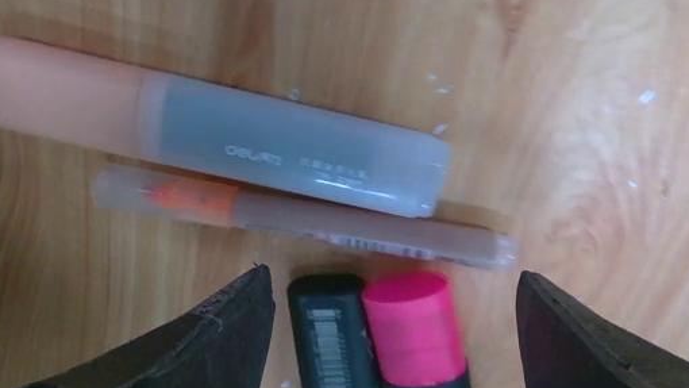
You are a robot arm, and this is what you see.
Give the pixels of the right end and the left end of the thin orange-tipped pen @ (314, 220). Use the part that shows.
(516, 253) and (92, 184)
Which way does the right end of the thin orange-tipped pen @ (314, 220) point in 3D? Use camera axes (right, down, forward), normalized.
x=0.98, y=0.16, z=-0.08
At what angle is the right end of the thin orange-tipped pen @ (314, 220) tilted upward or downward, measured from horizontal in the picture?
down by 9°
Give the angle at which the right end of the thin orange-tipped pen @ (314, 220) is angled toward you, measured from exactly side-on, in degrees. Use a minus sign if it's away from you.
8
